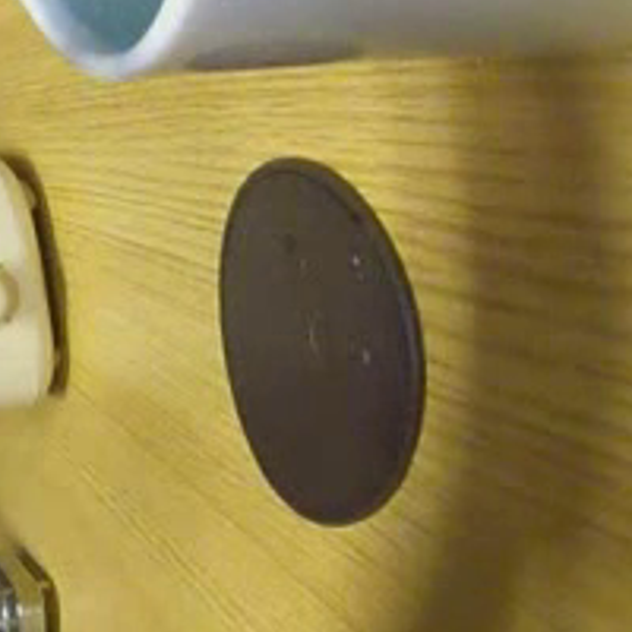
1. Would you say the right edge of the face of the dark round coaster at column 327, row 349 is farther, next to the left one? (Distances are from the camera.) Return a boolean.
False
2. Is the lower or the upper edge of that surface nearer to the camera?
The upper edge
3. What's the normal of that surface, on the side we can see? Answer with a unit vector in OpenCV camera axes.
(-0.85, 0.15, -0.51)
